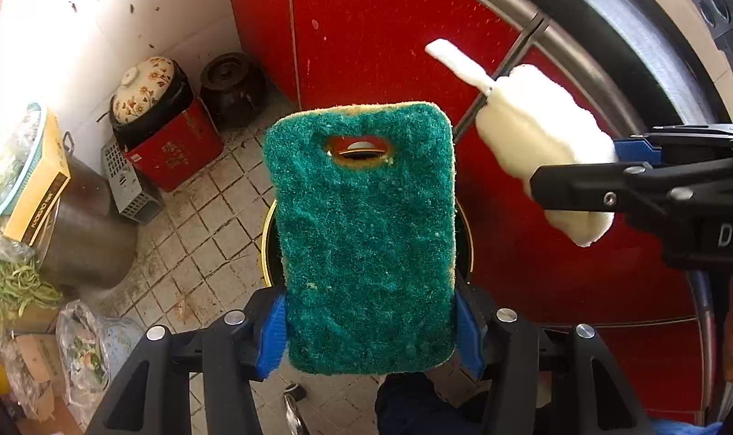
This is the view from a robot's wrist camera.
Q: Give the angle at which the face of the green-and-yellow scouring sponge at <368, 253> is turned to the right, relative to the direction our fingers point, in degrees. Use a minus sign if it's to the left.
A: -2
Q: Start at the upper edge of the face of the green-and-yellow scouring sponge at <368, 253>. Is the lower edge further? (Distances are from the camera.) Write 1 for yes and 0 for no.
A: 1
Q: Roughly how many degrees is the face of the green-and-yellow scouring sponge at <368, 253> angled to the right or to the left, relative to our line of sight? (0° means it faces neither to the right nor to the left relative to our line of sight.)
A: left by 2 degrees
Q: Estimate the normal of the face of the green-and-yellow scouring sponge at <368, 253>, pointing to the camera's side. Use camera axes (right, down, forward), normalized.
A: x=-0.03, y=0.12, z=-0.99
